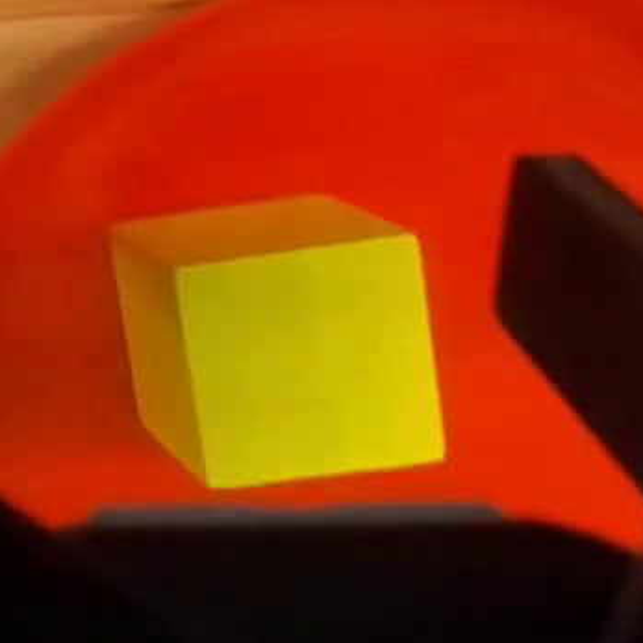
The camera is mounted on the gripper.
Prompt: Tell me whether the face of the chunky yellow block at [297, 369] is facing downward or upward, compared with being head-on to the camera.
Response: downward

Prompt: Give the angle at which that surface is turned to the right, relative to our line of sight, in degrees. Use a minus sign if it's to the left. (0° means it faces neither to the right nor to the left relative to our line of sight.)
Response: 13

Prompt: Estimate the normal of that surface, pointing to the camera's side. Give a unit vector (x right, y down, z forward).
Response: [0.23, 0.28, -0.93]

